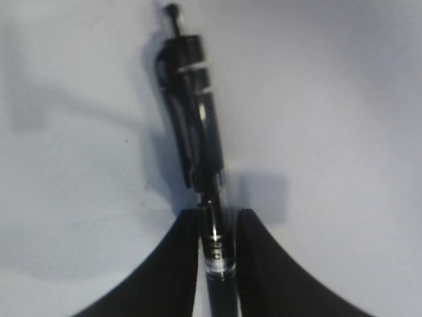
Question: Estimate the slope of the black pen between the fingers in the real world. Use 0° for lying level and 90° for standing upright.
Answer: 6°

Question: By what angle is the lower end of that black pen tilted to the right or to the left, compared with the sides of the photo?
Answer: 11° right

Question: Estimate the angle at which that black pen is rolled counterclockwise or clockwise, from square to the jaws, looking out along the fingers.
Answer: 11° CCW

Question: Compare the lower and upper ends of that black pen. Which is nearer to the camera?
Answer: upper

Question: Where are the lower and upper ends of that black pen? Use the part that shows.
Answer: (231, 316) and (171, 4)

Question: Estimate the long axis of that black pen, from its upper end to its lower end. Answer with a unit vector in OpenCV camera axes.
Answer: [0.18, 0.95, 0.26]

